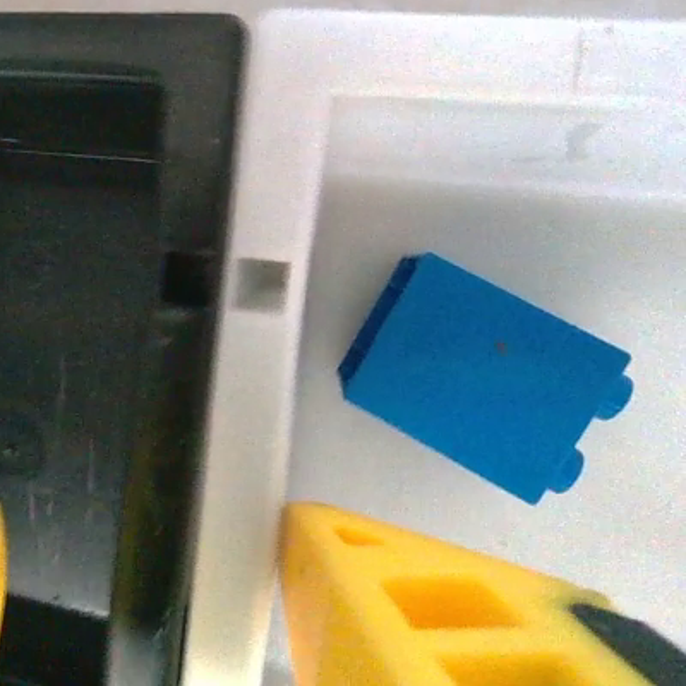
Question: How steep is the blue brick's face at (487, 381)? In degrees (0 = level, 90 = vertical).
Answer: 2 deg.

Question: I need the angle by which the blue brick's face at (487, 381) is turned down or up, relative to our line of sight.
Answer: 8 deg down.

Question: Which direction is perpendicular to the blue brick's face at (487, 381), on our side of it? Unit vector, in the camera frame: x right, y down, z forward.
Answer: x=0.01, y=0.09, z=-1.00

